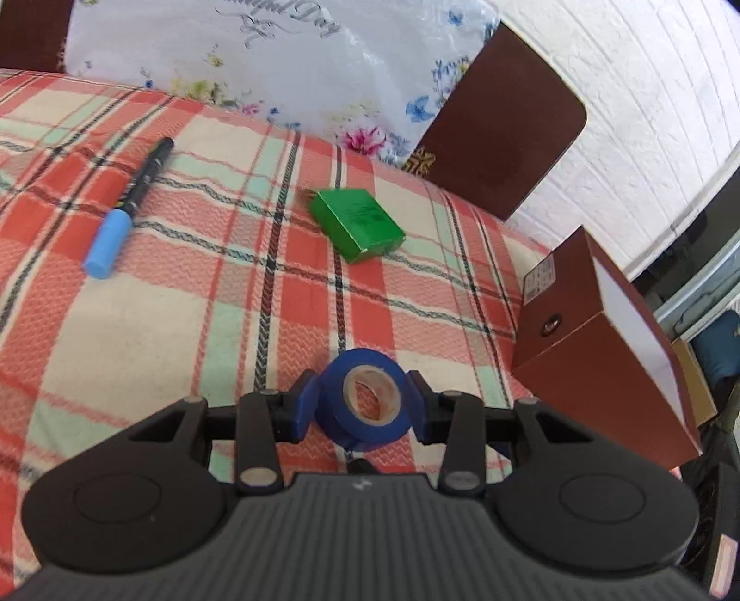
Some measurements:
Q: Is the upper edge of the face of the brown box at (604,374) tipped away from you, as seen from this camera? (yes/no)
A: no
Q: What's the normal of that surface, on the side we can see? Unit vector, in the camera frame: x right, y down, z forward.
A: x=-0.44, y=0.56, z=-0.70
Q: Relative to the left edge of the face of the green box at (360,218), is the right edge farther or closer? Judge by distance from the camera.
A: farther
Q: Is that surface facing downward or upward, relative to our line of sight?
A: up
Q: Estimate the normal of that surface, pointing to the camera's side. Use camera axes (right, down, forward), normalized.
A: x=0.49, y=-0.53, z=-0.69
